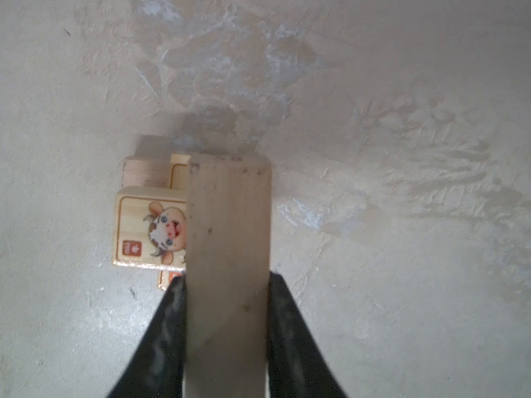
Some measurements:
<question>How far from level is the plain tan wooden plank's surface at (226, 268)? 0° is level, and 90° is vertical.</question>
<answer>5°.</answer>
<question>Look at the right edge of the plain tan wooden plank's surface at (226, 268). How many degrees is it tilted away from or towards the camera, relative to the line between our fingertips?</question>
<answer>0°.</answer>
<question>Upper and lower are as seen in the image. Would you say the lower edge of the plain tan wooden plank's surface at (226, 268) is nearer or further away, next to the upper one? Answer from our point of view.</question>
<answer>Further away.</answer>
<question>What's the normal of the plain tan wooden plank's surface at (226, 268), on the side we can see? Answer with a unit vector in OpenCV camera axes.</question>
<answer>(0.14, 0.17, -0.98)</answer>
